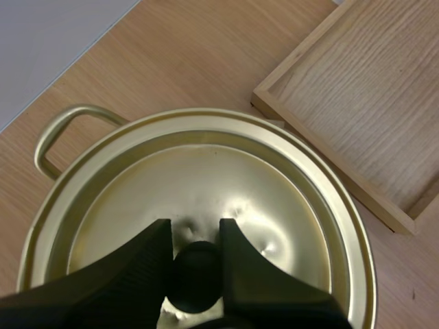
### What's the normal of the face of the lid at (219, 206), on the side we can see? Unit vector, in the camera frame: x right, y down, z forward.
[-0.02, -0.15, -0.99]

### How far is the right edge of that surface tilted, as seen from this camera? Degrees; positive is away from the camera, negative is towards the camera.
-1

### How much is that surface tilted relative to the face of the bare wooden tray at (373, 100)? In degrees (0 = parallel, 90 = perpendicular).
2°

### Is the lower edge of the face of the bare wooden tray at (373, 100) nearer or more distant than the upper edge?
nearer

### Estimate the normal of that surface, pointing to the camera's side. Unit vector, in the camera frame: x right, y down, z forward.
[-0.06, -0.13, -0.99]

